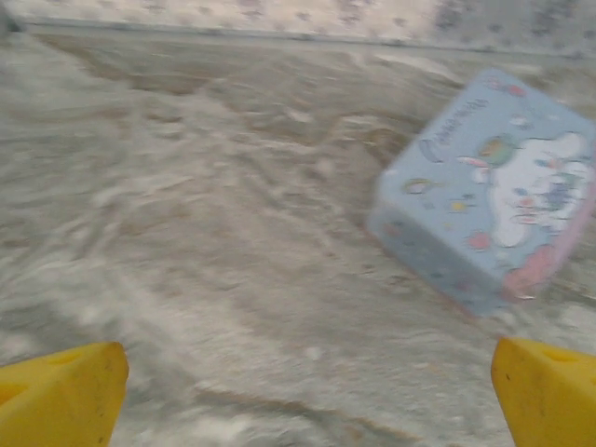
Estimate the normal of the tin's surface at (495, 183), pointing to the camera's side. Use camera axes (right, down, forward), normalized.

[0.02, -0.43, -0.90]

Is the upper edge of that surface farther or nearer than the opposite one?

farther

